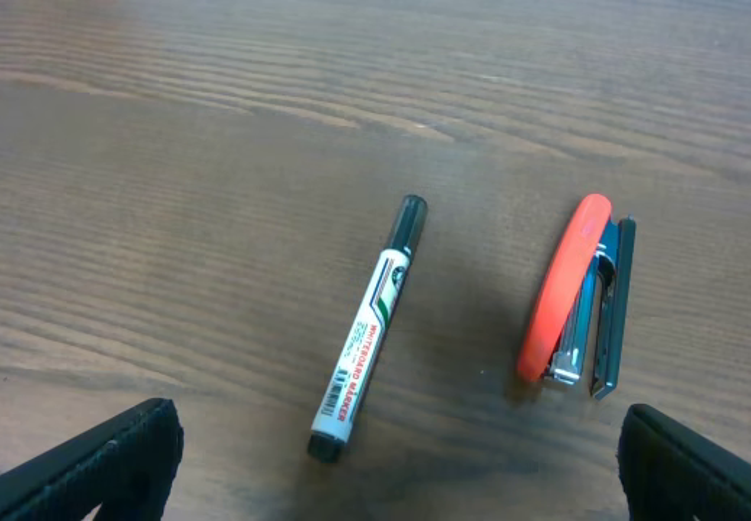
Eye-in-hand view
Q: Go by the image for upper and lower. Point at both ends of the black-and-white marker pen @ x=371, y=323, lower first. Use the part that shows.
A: x=319, y=459 and x=420, y=197
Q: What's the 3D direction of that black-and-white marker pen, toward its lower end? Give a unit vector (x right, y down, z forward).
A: x=-0.33, y=0.79, z=-0.52
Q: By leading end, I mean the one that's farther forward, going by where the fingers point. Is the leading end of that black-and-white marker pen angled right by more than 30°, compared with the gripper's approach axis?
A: no
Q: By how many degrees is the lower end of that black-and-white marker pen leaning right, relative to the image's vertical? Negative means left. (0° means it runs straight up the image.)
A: -21
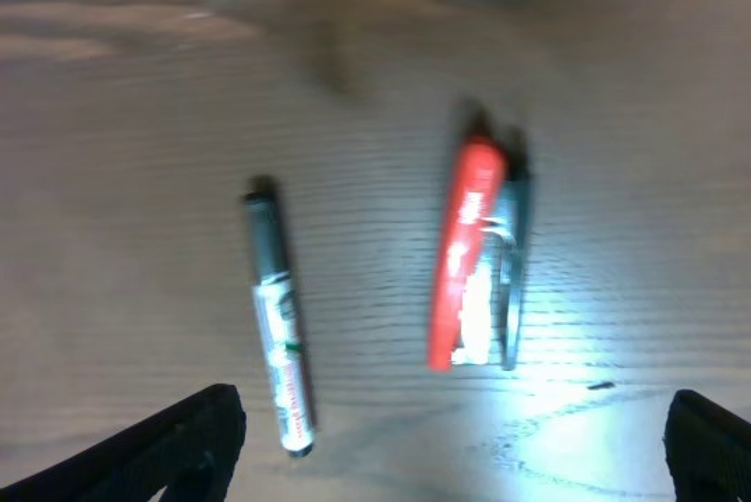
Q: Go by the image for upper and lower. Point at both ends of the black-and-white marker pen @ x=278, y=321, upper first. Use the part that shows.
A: x=260, y=192 and x=297, y=457
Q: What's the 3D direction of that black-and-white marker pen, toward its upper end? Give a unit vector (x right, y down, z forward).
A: x=-0.05, y=-0.94, z=-0.33
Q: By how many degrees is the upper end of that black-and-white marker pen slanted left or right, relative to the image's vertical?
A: 8° left
